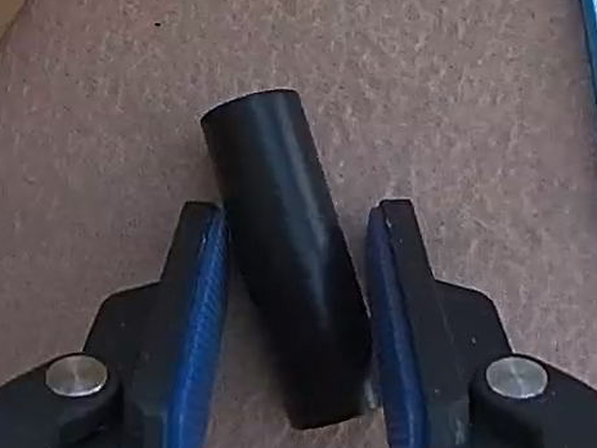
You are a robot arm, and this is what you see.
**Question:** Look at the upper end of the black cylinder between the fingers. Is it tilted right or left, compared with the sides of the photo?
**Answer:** left

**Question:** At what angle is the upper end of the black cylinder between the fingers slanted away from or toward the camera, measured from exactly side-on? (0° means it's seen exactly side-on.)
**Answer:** 2 deg toward

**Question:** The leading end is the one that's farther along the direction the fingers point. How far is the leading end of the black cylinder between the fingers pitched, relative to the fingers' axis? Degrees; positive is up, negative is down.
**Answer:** 60

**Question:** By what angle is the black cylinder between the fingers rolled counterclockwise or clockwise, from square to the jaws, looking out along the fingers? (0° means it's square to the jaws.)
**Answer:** 18 deg counterclockwise

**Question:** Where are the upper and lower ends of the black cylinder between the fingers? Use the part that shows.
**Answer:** [247, 95] and [341, 421]

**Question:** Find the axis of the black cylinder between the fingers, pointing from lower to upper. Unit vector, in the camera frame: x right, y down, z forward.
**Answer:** (-0.28, -0.96, 0.01)

